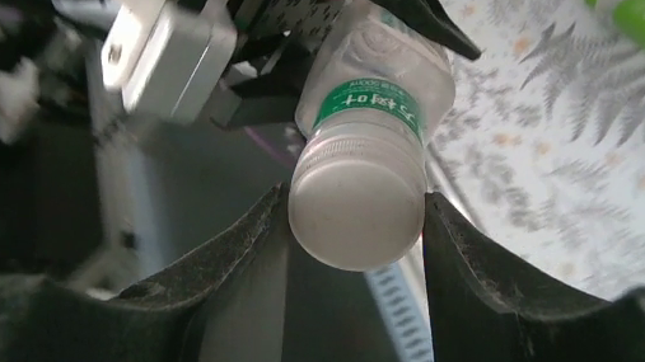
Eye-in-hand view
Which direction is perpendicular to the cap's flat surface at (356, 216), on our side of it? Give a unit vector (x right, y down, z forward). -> (-0.09, 0.47, -0.88)
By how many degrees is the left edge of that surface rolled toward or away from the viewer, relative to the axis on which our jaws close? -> away from the viewer by 1 degree
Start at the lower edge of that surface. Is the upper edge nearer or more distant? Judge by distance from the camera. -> nearer
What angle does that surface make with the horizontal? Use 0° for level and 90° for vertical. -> 53 degrees
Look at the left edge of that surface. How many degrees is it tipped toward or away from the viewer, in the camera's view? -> away from the viewer by 2 degrees
